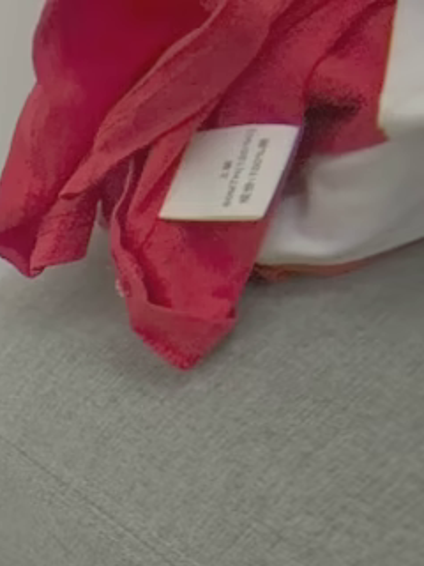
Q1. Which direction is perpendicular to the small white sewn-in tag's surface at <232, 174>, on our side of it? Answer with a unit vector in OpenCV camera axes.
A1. [-0.47, -0.21, -0.86]

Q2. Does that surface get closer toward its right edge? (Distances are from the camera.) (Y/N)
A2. Y

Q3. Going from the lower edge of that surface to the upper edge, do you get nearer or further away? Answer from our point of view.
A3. further away

